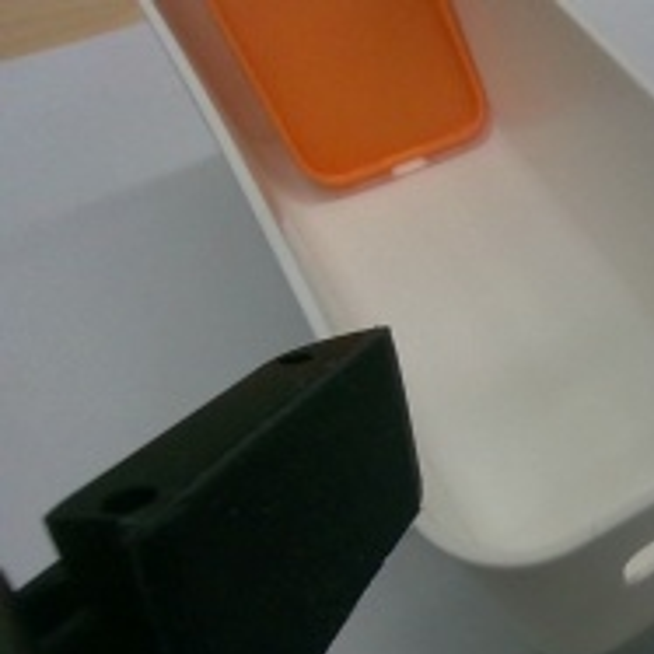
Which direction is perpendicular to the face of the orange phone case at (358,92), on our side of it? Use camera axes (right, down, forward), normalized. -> x=0.07, y=0.34, z=-0.94
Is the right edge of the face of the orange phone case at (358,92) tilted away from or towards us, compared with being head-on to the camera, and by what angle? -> 6 degrees away from us
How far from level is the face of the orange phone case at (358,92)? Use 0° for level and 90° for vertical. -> 64 degrees
